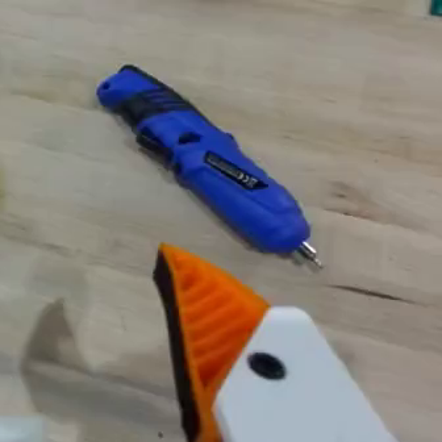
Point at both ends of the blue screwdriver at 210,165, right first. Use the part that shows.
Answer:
318,268 and 112,71
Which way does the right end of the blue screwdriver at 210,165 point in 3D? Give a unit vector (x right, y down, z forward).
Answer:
[0.68, 0.73, -0.05]
